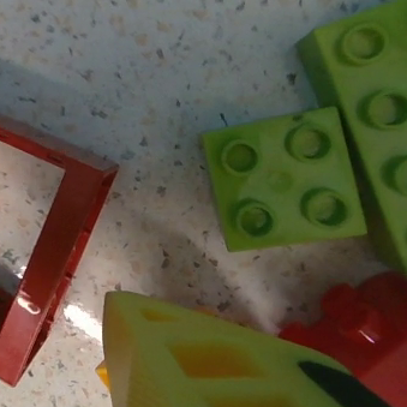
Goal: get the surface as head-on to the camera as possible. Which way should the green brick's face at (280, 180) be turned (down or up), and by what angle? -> Turn it 5 deg up.
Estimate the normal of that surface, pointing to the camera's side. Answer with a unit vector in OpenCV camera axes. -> x=0.04, y=0.14, z=-0.99
